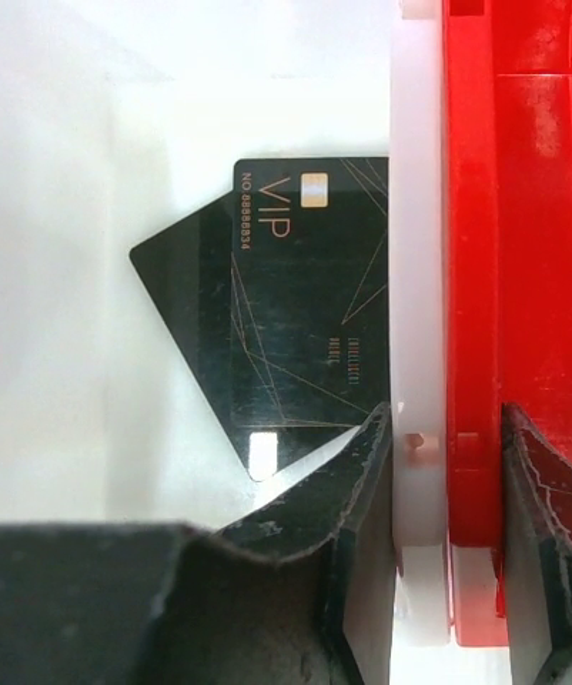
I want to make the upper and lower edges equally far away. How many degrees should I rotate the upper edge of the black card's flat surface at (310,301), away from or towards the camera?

Turn it towards the camera by 8 deg

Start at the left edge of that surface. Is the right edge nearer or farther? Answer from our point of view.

Nearer

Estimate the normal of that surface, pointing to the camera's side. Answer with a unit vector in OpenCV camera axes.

x=-0.34, y=-0.06, z=-0.94

